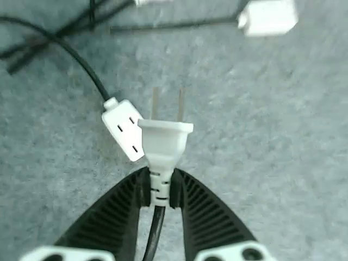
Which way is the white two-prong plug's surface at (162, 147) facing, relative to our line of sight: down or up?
down

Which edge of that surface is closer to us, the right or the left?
the right edge

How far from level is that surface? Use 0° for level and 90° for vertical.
33°

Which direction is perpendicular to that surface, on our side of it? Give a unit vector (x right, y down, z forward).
[-0.19, 0.40, -0.90]

